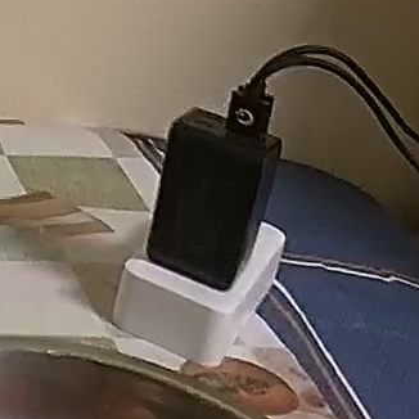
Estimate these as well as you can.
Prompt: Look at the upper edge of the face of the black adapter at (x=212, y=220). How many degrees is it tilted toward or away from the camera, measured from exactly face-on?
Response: Toward the camera by 20°

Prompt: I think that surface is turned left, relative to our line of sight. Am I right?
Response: Yes

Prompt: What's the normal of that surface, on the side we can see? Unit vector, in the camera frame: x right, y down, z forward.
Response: [-0.21, 0.33, -0.92]

